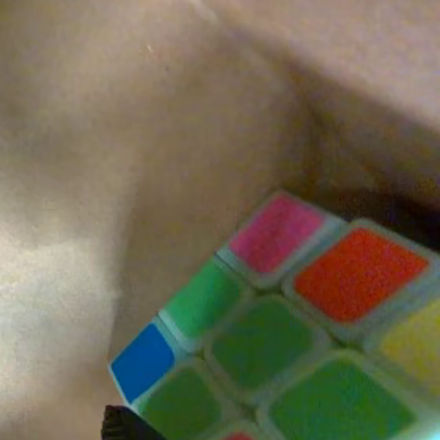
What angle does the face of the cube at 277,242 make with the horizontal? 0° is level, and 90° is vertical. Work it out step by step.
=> Normal (right, down, forward): x=-0.62, y=-0.54, z=-0.57
Up: x=0.46, y=0.37, z=-0.81
Result: 89°
